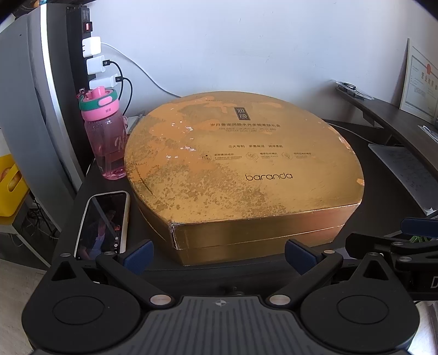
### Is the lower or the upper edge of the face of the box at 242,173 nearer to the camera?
Lower.

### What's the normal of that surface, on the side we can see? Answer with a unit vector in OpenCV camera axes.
[0.04, -0.70, -0.71]

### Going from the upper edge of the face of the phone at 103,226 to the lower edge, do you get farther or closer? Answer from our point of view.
Closer.

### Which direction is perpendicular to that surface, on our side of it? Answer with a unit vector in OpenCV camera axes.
[0.02, -0.76, -0.64]

